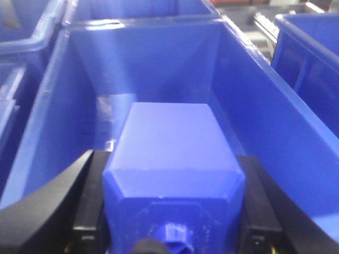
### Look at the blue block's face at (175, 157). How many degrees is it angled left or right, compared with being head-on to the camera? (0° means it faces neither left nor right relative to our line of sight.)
6 deg right

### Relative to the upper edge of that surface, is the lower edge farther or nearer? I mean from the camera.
nearer

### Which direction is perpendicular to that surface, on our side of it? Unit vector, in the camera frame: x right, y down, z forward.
x=0.04, y=-0.86, z=-0.51

